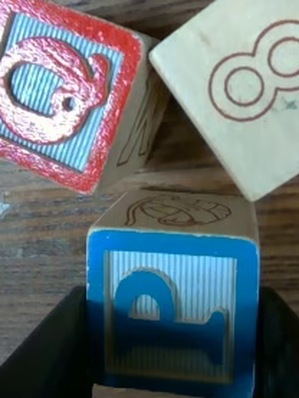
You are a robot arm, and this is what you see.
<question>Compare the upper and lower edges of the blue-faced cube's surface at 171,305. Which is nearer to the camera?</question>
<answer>Upper</answer>
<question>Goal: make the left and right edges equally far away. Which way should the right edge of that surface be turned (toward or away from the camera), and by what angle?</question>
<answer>Turn it away from the camera by 10°</answer>
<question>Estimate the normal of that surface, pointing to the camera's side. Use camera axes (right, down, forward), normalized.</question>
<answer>x=-0.21, y=0.18, z=-0.96</answer>
